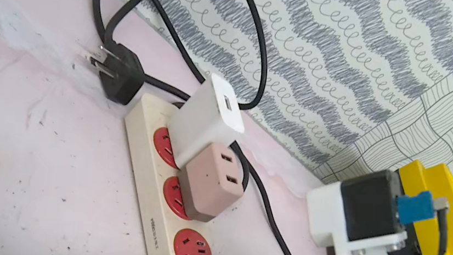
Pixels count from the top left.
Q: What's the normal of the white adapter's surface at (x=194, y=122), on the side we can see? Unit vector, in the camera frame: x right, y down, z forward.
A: x=-0.70, y=-0.31, z=-0.64
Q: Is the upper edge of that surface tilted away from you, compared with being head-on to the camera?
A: Yes
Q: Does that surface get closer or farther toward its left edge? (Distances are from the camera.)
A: Farther
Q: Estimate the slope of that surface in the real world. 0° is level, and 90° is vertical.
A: 89°
